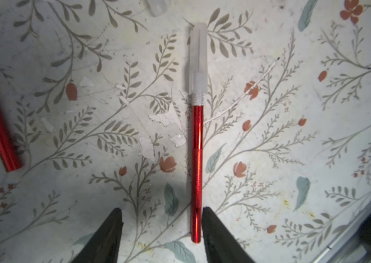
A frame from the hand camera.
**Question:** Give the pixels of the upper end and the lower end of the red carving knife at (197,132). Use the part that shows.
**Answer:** (199,22) and (195,242)

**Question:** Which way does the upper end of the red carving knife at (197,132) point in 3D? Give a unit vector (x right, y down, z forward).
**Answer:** x=0.01, y=-0.99, z=-0.10

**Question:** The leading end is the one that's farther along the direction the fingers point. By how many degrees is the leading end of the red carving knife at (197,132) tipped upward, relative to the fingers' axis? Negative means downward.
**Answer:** 69

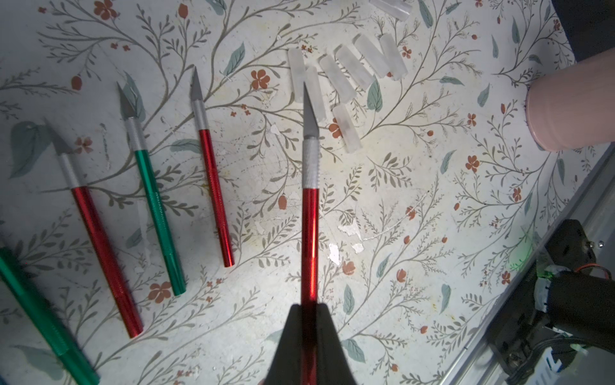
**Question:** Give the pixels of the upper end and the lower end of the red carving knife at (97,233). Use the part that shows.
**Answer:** (51,120) and (138,334)

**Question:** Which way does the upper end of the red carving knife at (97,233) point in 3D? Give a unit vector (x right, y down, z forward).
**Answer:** x=-0.33, y=-0.94, z=-0.07

